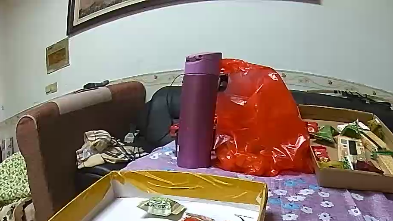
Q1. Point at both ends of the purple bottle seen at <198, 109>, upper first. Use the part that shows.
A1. <203, 51> and <195, 168>

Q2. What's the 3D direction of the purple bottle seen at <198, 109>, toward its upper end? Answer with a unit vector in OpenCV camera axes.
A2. x=0.03, y=-1.00, z=-0.02

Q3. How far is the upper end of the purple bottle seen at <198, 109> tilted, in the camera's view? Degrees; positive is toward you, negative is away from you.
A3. 1

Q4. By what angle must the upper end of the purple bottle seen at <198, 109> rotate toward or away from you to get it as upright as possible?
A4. turn it toward me by 7 degrees

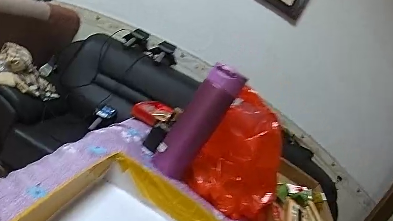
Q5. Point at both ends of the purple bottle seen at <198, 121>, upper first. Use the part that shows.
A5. <231, 67> and <165, 174>

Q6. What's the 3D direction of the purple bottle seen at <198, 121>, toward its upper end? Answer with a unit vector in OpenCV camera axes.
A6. x=0.52, y=-0.86, z=0.02

